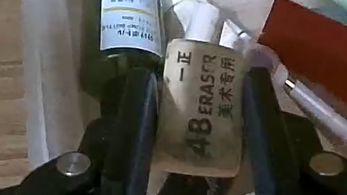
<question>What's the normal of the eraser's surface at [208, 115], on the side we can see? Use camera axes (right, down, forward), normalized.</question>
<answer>(0.15, -0.41, -0.90)</answer>
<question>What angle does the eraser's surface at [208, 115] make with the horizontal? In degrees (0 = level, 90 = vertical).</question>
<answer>5 deg.</answer>
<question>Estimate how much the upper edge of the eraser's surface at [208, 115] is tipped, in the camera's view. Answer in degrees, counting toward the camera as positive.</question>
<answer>-23</answer>
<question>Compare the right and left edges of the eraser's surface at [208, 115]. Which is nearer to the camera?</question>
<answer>Left.</answer>
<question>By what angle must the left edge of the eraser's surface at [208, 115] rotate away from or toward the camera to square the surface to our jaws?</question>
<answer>Turn it away from the camera by 11 deg.</answer>
